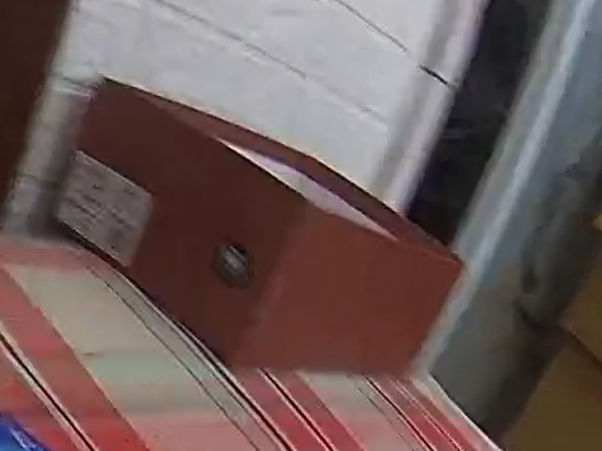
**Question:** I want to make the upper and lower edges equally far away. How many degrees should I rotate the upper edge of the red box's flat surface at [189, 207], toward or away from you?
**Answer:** Turn it 7 degrees toward me.

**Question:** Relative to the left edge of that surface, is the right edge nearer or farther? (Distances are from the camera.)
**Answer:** Nearer.

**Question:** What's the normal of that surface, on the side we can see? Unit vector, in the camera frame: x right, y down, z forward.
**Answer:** [-0.49, -0.11, -0.87]

